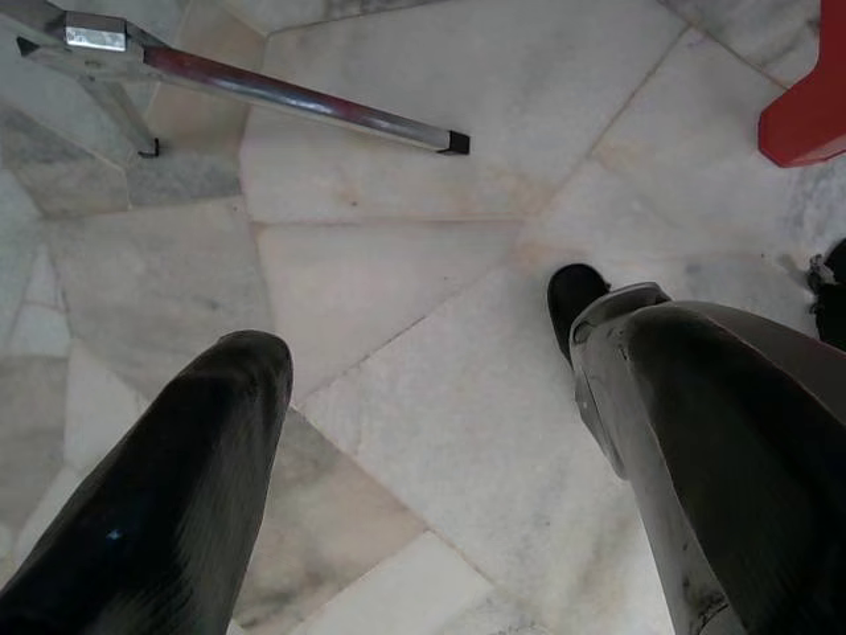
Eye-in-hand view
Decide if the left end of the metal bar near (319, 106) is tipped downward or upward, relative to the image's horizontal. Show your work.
Ends: left (144, 57); right (469, 148)
Result: Upward.
